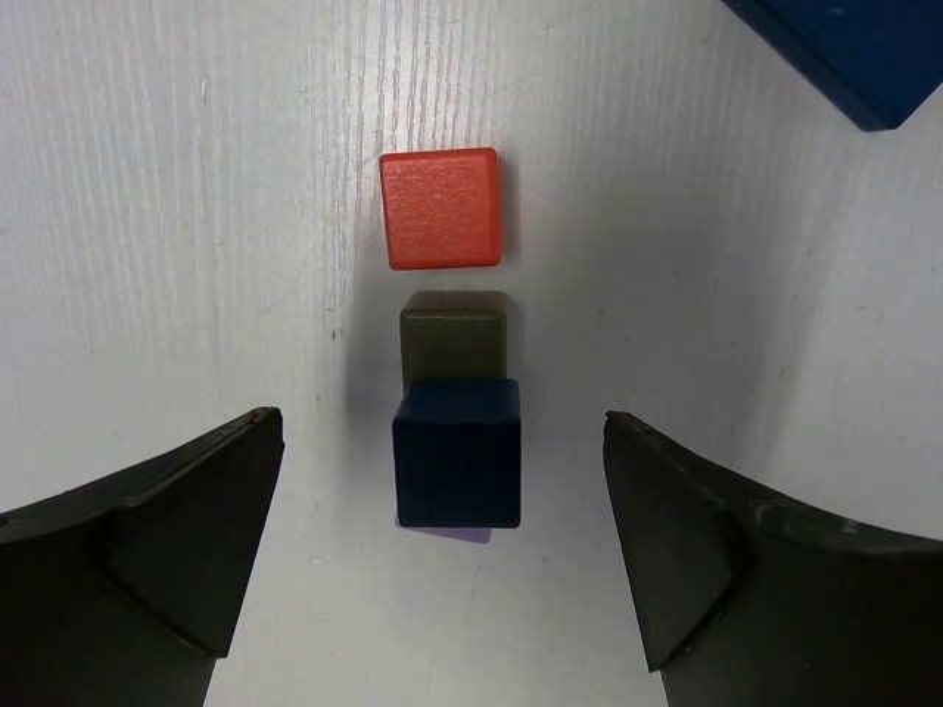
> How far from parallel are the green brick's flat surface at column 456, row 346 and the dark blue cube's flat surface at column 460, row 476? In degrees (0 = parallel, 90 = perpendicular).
3 degrees
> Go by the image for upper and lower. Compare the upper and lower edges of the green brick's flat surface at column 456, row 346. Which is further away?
lower
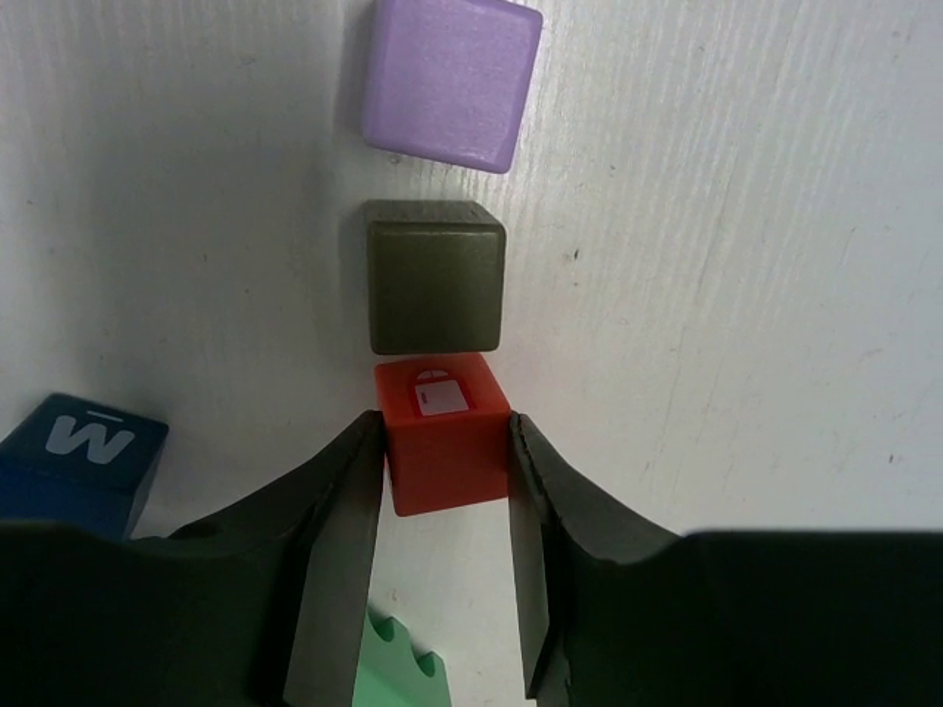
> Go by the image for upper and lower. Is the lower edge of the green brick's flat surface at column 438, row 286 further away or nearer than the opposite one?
further away
